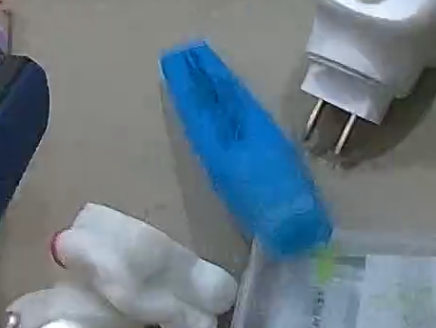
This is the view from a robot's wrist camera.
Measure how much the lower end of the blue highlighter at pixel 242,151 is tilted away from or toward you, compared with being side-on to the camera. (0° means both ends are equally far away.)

37° toward

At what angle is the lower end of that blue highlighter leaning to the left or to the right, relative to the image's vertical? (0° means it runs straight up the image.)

32° right

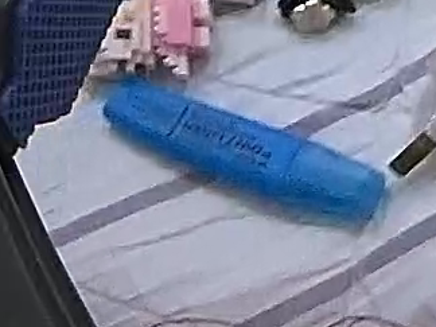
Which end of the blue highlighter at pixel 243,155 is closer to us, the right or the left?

right

